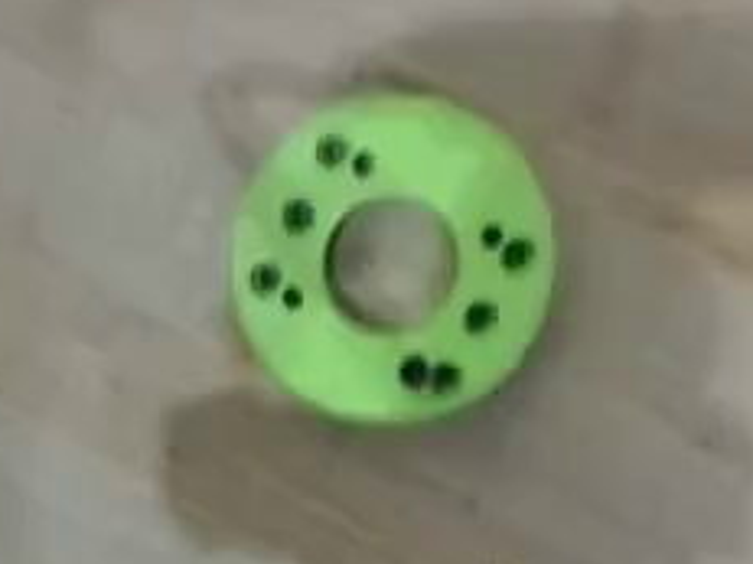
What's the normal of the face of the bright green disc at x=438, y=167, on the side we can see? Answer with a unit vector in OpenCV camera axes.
x=-0.01, y=0.08, z=-1.00
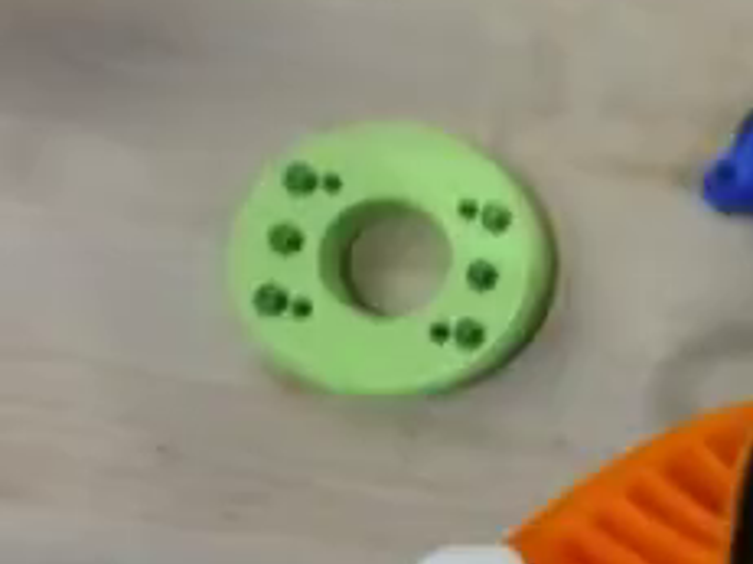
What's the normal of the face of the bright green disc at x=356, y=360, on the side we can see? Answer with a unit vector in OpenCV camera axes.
x=-0.32, y=-0.08, z=-0.94
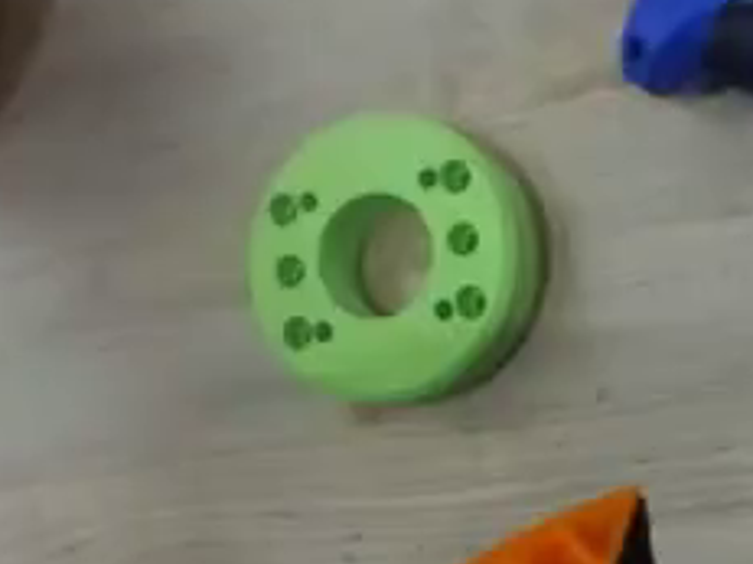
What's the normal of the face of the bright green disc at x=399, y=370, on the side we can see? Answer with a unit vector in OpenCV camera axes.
x=-0.55, y=-0.14, z=-0.82
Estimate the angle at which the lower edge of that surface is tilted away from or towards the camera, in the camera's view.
6° towards
